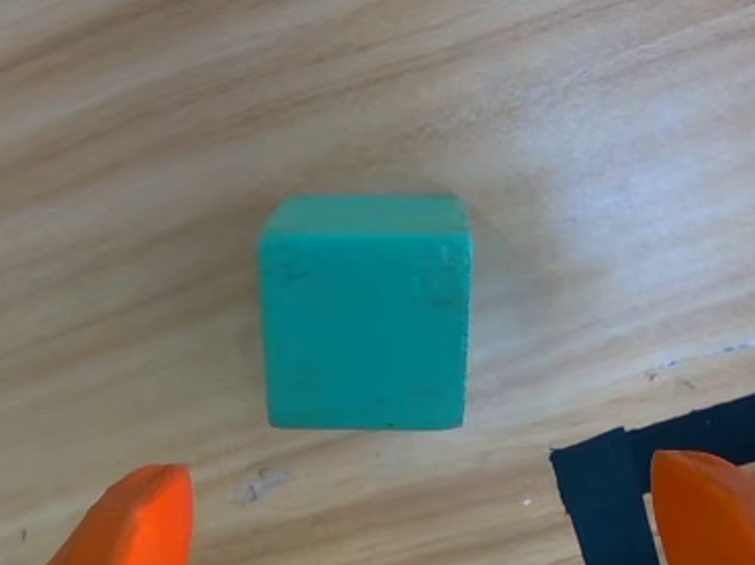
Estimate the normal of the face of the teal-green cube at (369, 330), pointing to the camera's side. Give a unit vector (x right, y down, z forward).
(-0.04, 0.26, -0.97)
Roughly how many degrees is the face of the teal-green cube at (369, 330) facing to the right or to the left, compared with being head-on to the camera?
left by 3°
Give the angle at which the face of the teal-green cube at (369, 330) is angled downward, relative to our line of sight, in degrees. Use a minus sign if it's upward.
18
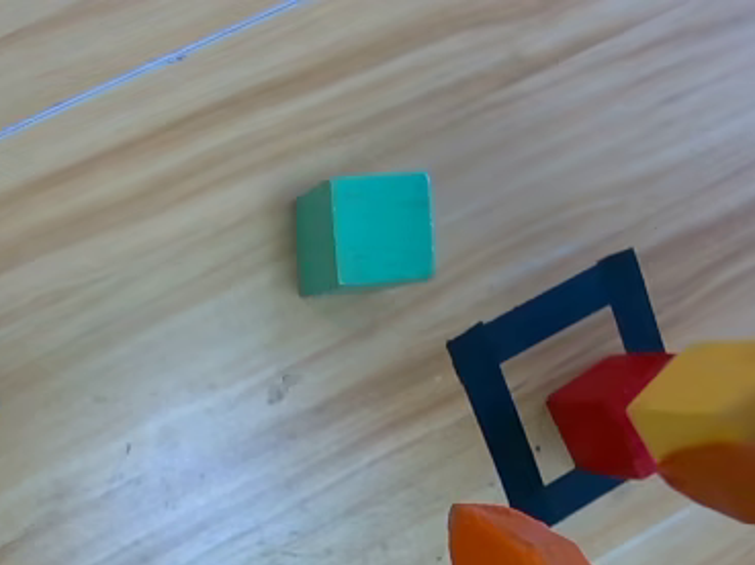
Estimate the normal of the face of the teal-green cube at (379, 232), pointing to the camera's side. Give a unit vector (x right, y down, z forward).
(0.42, -0.11, -0.90)
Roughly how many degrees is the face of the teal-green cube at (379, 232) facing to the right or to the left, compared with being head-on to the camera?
right by 25°
